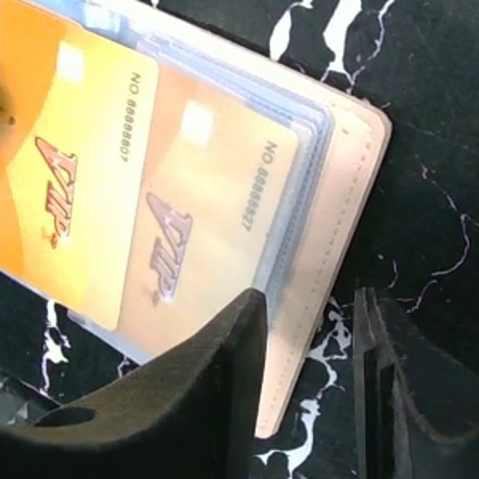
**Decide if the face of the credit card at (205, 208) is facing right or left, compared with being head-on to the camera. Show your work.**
Normal (right, down, forward): (-0.53, 0.33, -0.79)
Result: Left

